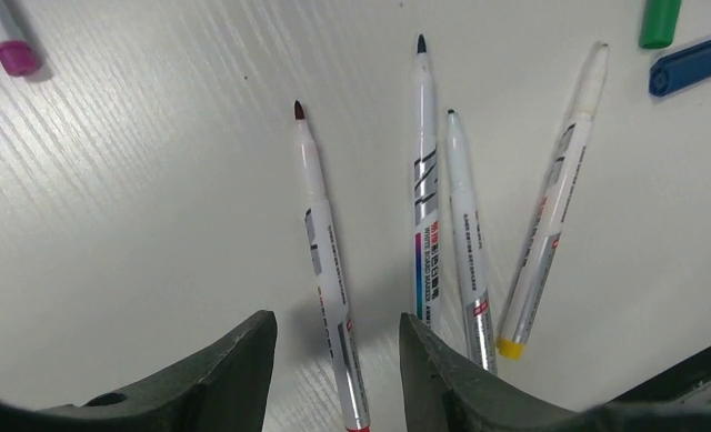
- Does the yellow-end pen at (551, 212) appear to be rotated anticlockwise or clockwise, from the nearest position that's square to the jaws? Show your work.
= Ends: upper (605, 43); lower (504, 357)
Axis, lower to upper (right, down, forward): x=0.26, y=-0.97, z=-0.02
Fingers: x=0.01, y=-0.68, z=0.73
Result: clockwise
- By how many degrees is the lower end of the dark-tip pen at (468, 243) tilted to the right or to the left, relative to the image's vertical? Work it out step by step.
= Ends: lower (483, 374); upper (451, 110)
Result: 7° right
